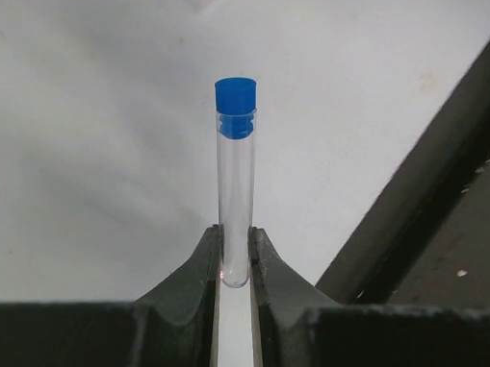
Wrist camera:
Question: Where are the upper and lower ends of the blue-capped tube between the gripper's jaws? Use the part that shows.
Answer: (236, 78) and (234, 287)

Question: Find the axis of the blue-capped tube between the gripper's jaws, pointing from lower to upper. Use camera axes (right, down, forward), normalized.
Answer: (0.02, -0.85, -0.53)

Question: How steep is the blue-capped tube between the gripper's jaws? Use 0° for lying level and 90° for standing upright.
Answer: 24°.

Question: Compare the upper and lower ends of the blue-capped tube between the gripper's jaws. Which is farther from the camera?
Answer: Lower.

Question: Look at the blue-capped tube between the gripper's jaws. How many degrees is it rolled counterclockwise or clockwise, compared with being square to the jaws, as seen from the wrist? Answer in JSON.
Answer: {"direction": "clockwise", "degrees": 1}

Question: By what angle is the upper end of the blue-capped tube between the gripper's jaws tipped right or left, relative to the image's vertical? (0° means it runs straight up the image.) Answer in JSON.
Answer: {"direction": "none", "degrees": 0}

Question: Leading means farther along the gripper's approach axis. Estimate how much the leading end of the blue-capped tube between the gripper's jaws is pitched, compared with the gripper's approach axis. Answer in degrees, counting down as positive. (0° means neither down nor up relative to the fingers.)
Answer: -73

